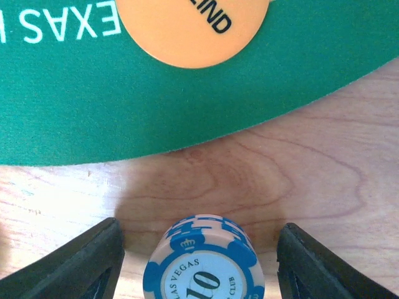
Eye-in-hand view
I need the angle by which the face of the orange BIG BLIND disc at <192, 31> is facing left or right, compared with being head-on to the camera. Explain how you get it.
Normal (right, down, forward): (-0.03, 0.22, -0.98)
Result: 3° left.

